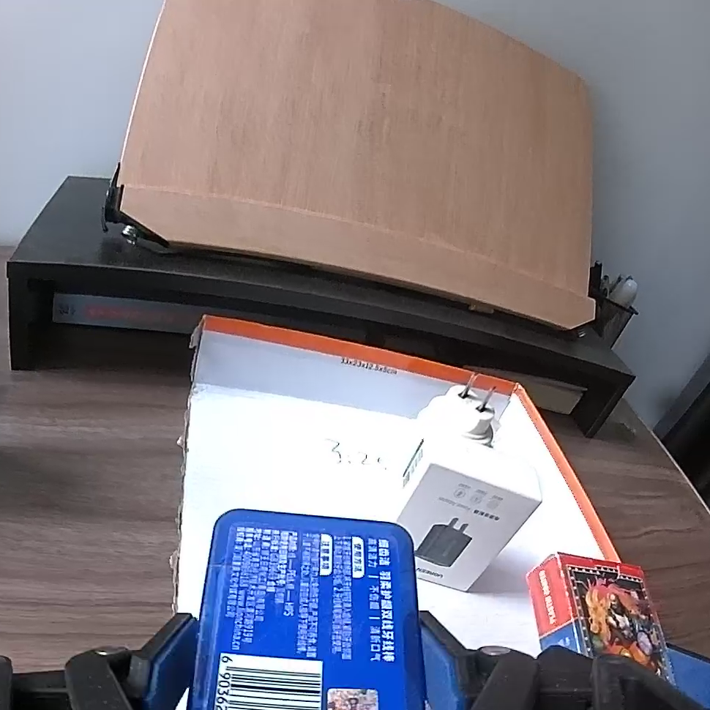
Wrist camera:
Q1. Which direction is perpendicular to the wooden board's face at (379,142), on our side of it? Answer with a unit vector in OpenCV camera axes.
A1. (0.39, 0.00, -0.92)

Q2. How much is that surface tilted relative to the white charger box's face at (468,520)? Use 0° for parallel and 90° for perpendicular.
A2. 38°

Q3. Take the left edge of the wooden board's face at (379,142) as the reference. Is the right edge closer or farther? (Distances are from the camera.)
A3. farther

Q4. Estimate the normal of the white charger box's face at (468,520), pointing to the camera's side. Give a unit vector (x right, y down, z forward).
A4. (-0.07, 0.47, -0.88)

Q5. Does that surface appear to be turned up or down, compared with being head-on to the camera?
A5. down

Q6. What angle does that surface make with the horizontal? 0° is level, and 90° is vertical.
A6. 90°

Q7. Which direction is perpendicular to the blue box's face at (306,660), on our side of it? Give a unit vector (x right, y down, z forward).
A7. (0.16, -0.81, -0.56)

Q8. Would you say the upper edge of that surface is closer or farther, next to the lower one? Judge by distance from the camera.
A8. farther

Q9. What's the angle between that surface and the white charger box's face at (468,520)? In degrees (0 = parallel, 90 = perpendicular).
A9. 84°

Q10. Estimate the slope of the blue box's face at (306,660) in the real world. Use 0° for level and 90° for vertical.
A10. 11°

